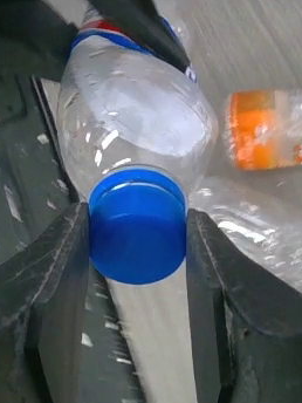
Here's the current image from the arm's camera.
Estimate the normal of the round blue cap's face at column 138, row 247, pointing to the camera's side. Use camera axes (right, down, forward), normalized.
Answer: [0.06, 0.58, -0.81]
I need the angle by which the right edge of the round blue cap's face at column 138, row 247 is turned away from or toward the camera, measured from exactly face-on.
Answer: 3° away
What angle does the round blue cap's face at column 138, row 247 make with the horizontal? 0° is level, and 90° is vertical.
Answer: 50°
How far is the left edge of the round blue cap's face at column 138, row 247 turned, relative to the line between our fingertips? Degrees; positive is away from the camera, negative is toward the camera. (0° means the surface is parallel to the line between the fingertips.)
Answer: -4
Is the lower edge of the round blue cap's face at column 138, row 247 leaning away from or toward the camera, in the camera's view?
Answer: away
